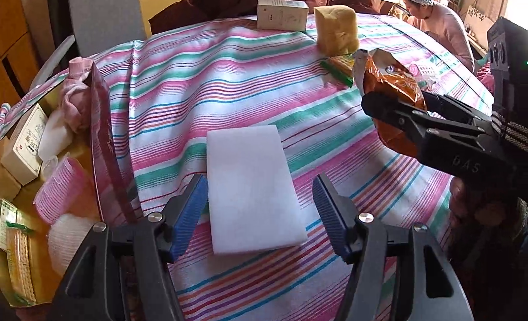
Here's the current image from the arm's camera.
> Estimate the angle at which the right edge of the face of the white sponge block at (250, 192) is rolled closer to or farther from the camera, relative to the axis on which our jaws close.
0°.
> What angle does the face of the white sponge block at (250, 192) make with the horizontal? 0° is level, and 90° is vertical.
1°.
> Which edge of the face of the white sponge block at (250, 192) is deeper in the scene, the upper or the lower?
The upper edge.
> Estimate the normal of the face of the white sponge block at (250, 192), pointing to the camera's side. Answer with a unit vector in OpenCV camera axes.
(0.04, -0.54, -0.84)
